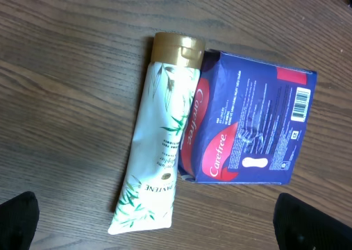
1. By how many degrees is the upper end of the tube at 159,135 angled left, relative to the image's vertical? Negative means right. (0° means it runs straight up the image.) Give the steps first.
Ends: upper 177,34; lower 140,240
Result: -10
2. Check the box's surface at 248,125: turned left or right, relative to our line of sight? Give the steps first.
Normal (right, down, forward): (0.32, 0.20, -0.93)
Result: Right
